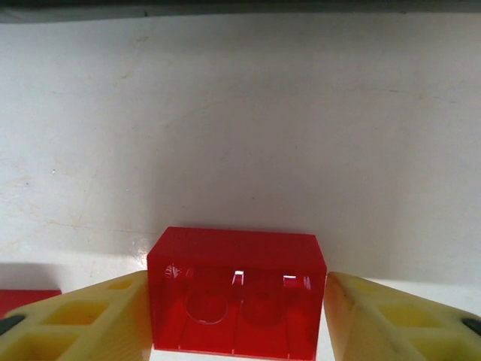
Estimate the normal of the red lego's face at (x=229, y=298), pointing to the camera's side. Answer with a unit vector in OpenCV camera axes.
x=-0.07, y=0.23, z=-0.97
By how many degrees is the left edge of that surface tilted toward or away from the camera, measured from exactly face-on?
away by 7 degrees
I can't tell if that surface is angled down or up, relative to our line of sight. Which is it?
down
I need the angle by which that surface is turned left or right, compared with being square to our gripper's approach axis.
left by 4 degrees
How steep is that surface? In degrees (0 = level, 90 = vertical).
3 degrees
